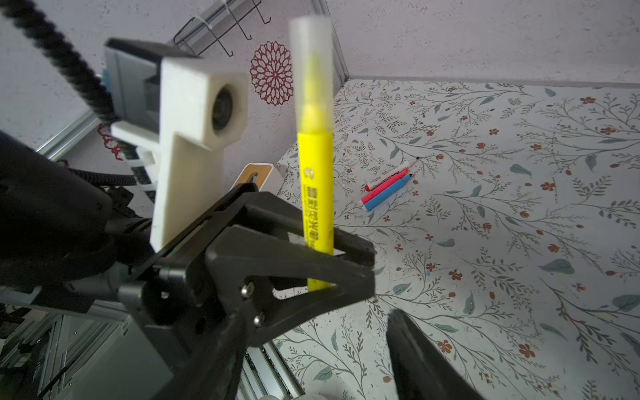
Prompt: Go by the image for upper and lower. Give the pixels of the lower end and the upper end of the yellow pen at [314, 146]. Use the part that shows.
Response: [319, 255] and [308, 16]

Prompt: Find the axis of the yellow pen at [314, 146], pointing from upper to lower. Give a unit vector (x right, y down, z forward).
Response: (0.04, 0.89, 0.45)

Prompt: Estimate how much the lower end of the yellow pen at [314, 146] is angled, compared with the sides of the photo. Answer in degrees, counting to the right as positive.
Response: 3

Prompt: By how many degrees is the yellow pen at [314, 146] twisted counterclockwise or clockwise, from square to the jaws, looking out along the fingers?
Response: 2 degrees CCW.

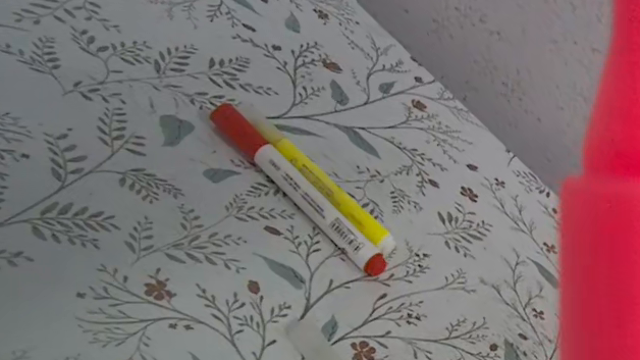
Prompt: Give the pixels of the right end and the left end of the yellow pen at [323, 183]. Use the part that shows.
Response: [392, 249] and [245, 109]

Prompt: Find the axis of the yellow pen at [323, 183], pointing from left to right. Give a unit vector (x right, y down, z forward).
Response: (0.64, 0.60, -0.48)

